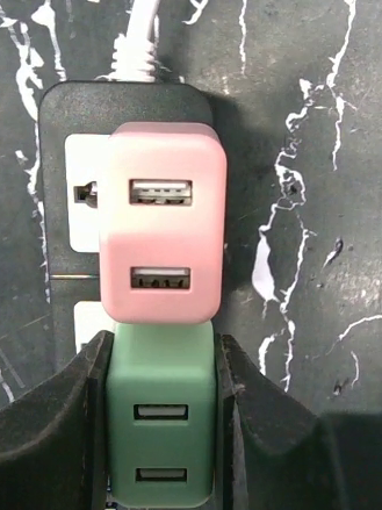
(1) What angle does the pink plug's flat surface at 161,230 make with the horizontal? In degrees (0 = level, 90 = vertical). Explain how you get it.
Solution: Normal (right, down, forward): [0.02, 0.30, -0.95]
Up: [-0.18, 0.27, -0.95]
Result: 11 degrees
